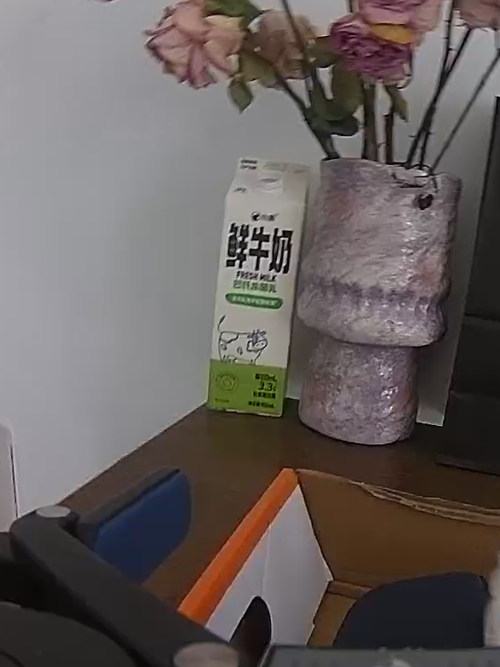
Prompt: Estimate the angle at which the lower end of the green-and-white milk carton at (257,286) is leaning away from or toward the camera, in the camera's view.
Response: Away from the camera by 8°.

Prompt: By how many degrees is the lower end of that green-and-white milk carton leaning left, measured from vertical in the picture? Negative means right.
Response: 7

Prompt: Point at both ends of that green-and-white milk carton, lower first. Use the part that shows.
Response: (244,412) and (273,161)

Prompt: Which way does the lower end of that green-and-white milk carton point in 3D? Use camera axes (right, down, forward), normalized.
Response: x=-0.10, y=0.97, z=0.20

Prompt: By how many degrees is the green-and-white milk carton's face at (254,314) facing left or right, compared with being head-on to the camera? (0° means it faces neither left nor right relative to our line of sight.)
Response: Left by 8°.

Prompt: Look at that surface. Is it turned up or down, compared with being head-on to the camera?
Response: Down.

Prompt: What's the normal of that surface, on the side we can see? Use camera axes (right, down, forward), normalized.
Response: x=-0.14, y=0.19, z=-0.97

